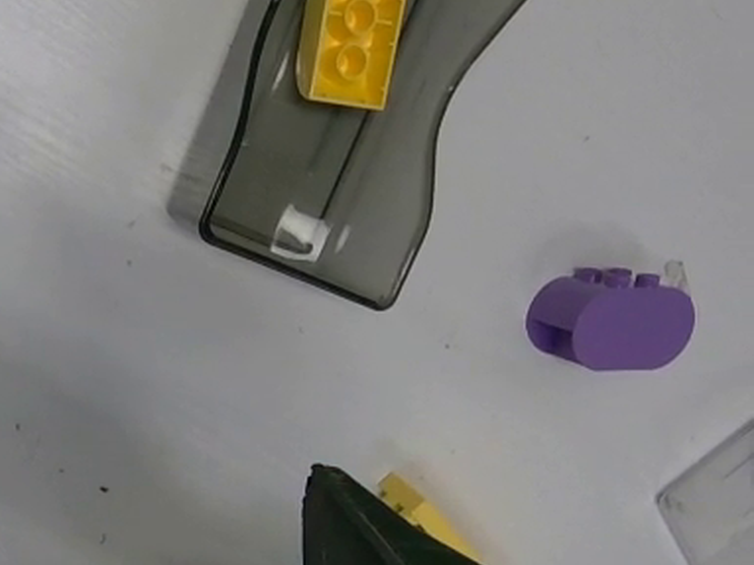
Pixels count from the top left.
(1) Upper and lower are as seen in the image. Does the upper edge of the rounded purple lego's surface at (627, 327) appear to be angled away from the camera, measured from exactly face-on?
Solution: No.
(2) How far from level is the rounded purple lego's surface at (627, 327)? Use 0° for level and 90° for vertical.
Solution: 1°.
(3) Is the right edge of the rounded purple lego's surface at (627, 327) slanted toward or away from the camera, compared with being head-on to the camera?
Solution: Away from the camera.
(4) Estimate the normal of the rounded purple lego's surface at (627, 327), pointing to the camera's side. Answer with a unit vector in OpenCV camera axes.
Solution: [0.46, 0.18, -0.87]
